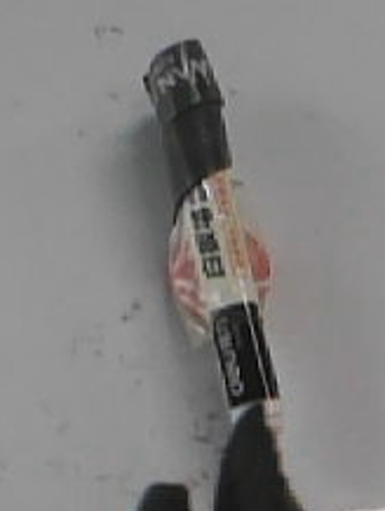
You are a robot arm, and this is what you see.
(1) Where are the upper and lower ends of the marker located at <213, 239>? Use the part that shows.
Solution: <173, 43> and <252, 430>
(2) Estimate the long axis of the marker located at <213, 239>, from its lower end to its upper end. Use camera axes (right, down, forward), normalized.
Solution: [-0.19, -0.95, 0.25]
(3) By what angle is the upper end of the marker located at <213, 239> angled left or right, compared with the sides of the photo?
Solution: Left by 12°.
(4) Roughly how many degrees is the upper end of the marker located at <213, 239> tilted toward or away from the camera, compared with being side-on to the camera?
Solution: Away by 16°.
